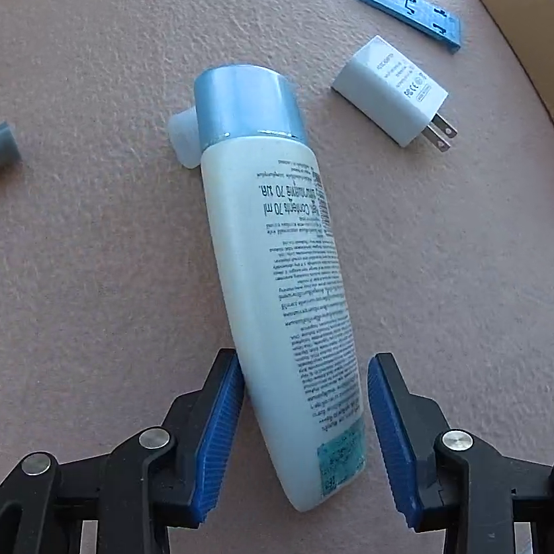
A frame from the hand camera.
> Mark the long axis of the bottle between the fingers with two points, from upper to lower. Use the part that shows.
column 237, row 63 and column 333, row 504
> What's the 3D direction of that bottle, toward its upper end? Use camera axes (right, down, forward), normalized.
[-0.21, -0.98, 0.02]
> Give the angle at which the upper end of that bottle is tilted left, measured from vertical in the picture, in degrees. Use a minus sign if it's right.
12
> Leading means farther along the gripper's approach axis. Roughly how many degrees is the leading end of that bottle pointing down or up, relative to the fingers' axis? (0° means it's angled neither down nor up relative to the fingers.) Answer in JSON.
{"direction": "up", "degrees": 71}
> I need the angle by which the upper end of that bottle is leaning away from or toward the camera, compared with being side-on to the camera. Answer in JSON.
{"direction": "none", "degrees": 0}
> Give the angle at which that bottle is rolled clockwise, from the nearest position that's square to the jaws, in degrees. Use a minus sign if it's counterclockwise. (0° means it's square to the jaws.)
-13
